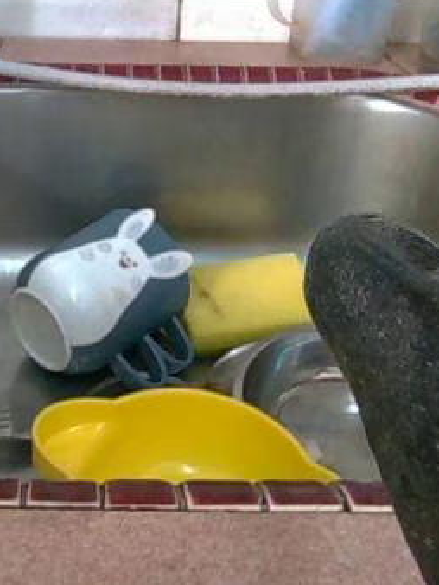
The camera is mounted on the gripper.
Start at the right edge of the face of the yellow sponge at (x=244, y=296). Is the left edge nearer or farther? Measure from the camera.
Nearer

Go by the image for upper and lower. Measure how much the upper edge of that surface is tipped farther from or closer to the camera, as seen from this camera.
44° farther

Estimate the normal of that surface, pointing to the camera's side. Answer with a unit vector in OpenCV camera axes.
x=0.13, y=-0.70, z=-0.71

